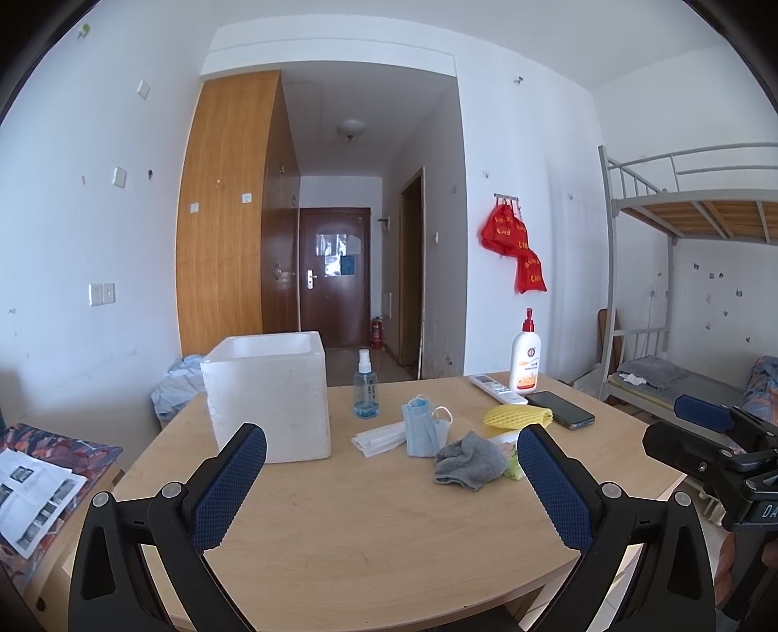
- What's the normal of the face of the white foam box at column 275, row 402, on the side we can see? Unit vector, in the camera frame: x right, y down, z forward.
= [0.28, 0.12, -0.95]
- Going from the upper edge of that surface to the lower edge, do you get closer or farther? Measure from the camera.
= farther
